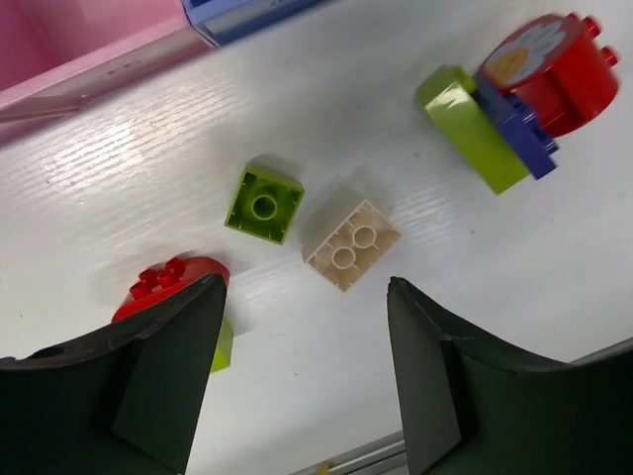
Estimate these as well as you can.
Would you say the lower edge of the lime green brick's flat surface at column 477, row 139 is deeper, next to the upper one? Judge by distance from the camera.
yes
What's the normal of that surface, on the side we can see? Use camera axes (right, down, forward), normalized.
x=-0.15, y=0.58, z=-0.80
